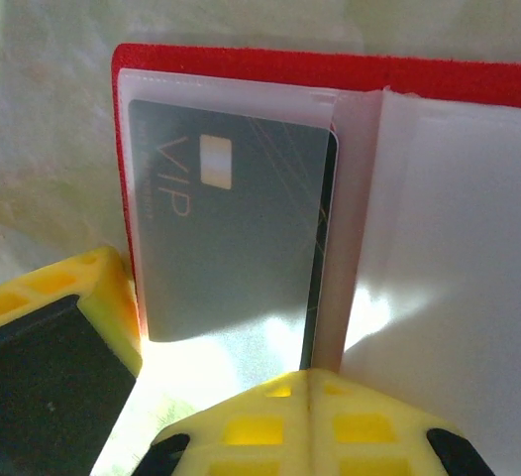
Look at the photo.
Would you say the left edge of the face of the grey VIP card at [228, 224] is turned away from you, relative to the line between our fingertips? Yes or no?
Yes
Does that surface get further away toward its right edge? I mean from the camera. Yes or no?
No
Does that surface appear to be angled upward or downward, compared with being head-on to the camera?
Down
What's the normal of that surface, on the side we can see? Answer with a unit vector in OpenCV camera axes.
x=-0.58, y=0.31, z=-0.75
